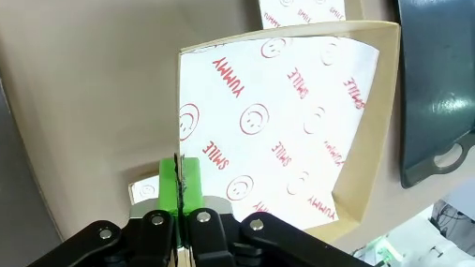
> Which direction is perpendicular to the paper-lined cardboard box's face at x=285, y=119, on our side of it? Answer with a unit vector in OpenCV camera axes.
(0.44, 0.40, -0.80)
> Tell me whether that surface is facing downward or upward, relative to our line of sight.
Downward.
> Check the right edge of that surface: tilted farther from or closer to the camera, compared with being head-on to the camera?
Farther from the camera.
